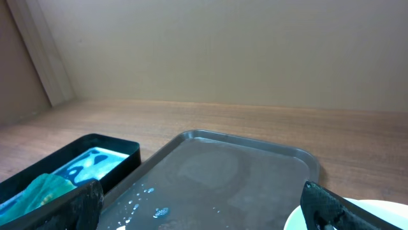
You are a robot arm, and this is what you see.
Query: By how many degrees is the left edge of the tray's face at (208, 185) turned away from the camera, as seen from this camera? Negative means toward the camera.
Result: 9
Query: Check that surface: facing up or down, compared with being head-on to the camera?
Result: Up.
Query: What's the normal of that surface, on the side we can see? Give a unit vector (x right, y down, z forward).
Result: (-0.12, -0.90, -0.42)
